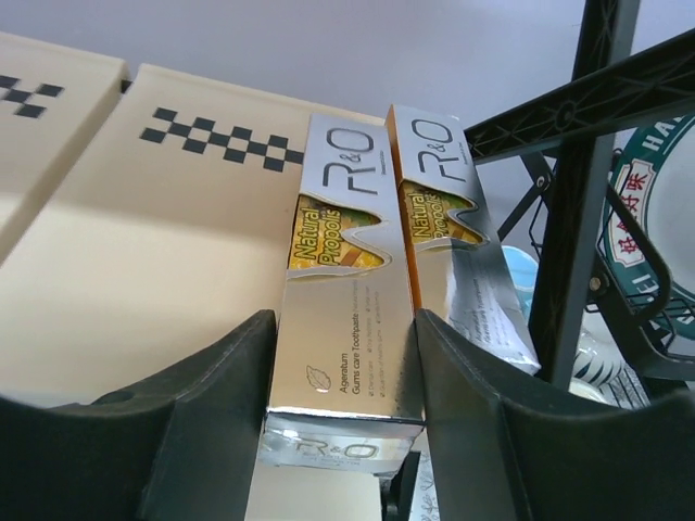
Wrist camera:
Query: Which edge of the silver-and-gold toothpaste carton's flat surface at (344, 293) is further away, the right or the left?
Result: The right edge.
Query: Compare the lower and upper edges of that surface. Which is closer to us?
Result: The lower edge.
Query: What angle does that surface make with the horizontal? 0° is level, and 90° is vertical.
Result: 4 degrees.
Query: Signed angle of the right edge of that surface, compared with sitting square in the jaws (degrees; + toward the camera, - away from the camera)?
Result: -12
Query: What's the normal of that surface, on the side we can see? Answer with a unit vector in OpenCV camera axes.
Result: (0.20, -0.69, -0.70)
